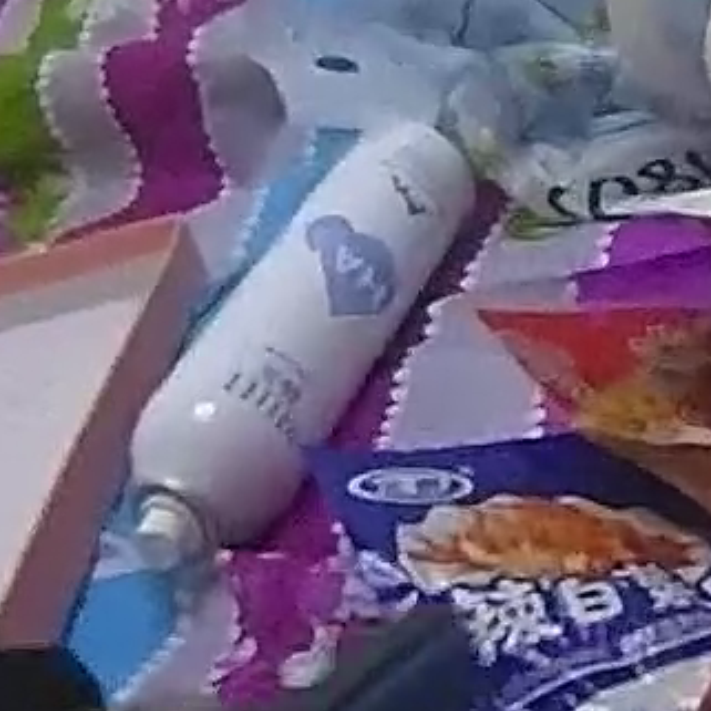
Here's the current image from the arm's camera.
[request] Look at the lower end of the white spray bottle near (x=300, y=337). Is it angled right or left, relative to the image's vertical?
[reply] left
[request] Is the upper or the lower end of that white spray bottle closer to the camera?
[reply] the lower end
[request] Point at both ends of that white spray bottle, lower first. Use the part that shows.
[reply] (x=159, y=544) and (x=447, y=133)
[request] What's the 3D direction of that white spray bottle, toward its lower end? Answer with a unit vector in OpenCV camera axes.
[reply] x=-0.41, y=0.61, z=-0.68
